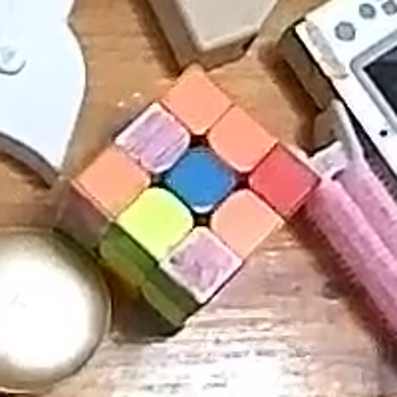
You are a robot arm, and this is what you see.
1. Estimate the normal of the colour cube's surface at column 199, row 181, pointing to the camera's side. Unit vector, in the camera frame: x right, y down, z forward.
x=0.21, y=-0.28, z=-0.94
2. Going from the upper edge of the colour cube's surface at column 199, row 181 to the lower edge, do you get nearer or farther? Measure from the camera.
Nearer
